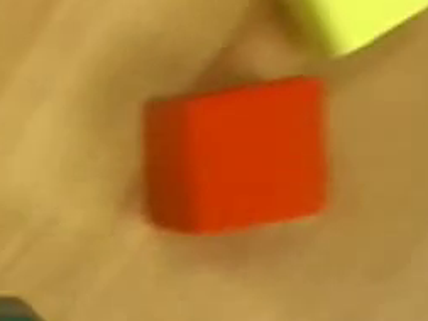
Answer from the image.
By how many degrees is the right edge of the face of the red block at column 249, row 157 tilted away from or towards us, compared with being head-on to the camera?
24 degrees away from us.
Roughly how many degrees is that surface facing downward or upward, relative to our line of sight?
3 degrees downward.
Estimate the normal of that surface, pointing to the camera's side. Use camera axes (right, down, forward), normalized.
(0.38, 0.05, -0.93)
